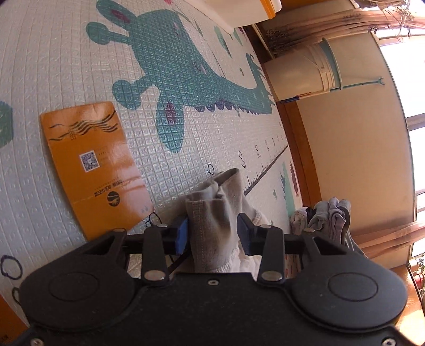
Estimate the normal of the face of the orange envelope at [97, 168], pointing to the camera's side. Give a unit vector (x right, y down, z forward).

(0.84, -0.22, -0.50)

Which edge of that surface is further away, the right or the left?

right

